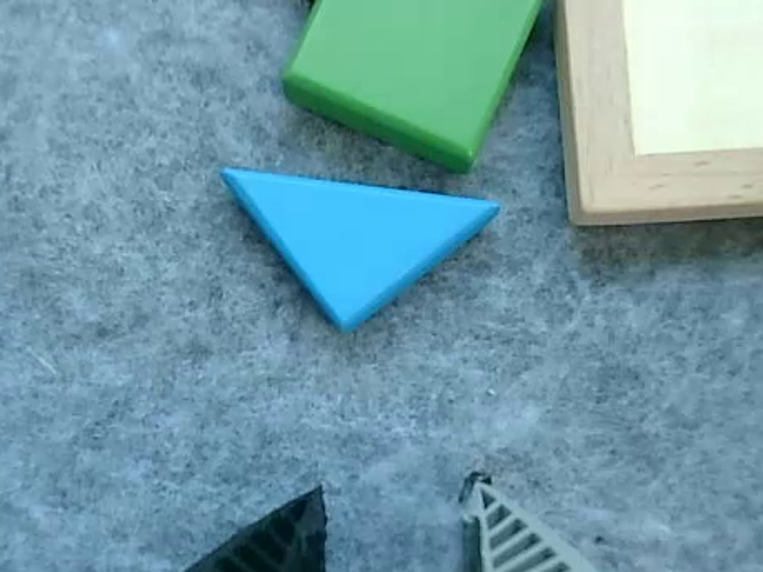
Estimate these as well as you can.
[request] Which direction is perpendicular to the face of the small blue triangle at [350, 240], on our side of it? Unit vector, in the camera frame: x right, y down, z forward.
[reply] (0.04, -0.21, -0.98)
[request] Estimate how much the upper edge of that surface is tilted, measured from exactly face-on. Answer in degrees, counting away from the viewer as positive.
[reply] 16
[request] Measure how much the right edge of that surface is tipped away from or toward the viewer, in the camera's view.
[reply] 0°
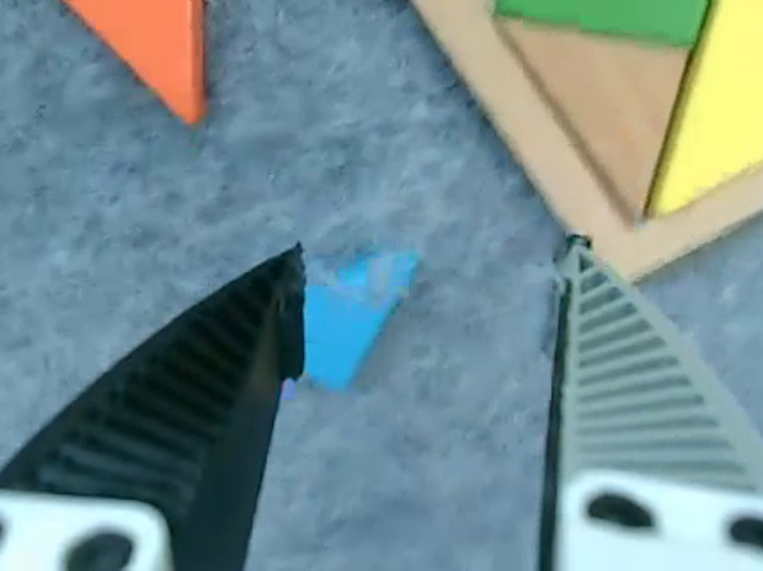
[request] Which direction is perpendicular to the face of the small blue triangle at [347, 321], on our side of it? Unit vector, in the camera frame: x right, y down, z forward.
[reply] (0.02, 0.40, -0.91)
